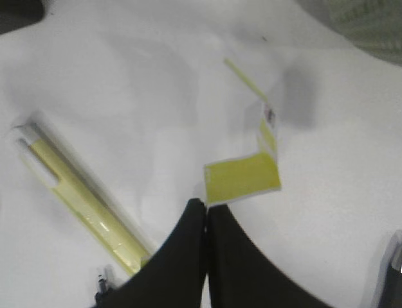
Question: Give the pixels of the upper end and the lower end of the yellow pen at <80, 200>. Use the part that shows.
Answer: <13, 128> and <142, 266>

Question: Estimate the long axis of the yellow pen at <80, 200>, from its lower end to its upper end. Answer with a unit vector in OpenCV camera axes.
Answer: [-0.65, -0.75, -0.11]

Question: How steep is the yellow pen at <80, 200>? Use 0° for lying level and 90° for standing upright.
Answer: 0°.

